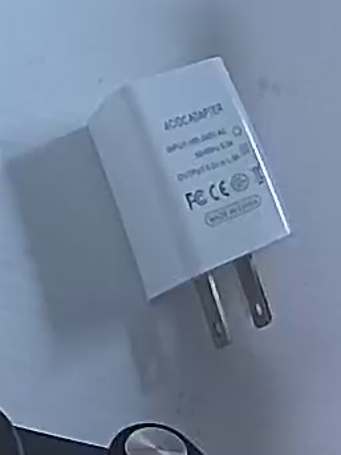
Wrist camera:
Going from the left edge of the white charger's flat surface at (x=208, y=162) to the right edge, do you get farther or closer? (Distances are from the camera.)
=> Farther
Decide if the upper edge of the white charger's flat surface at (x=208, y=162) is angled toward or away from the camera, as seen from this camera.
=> Away
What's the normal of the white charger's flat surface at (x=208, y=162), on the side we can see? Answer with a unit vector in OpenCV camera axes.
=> x=0.44, y=-0.28, z=-0.85
